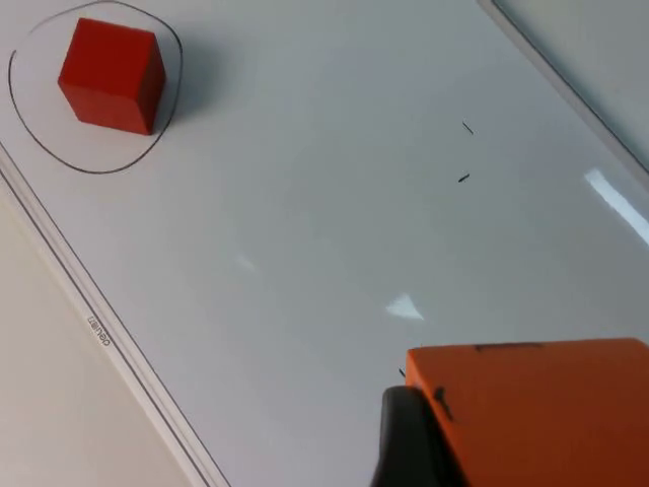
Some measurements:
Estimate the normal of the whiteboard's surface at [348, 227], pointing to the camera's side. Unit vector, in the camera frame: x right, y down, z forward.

(0.09, -0.33, -0.94)

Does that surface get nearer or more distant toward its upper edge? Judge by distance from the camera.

More distant.

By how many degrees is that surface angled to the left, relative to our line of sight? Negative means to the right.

-8

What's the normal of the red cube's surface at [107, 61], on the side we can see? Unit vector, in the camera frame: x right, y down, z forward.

(0.10, -0.26, -0.96)

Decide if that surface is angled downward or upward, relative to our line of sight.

Up.

